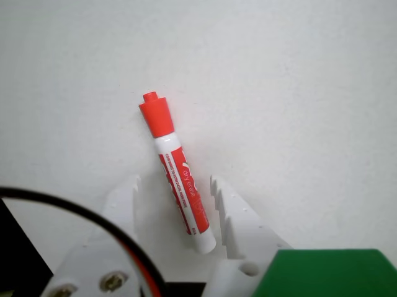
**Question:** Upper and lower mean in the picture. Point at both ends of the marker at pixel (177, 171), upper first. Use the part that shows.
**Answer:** (148, 93) and (207, 252)

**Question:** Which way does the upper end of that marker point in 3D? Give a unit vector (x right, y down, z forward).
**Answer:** x=-0.32, y=-0.93, z=-0.17

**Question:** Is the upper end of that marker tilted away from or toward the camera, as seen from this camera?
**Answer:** toward

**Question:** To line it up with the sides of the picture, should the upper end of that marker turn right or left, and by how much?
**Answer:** turn it 20 deg right

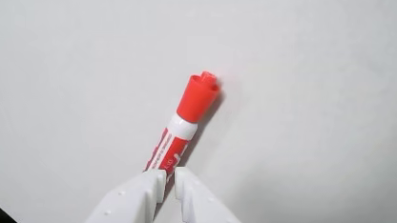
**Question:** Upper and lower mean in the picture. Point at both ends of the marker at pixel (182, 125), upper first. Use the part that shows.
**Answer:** (210, 73) and (155, 176)

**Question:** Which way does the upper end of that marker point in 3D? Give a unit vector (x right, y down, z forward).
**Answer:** x=0.43, y=-0.79, z=-0.43

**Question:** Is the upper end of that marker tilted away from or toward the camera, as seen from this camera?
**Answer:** toward

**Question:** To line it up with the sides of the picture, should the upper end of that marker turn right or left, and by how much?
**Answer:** turn it 28 deg left

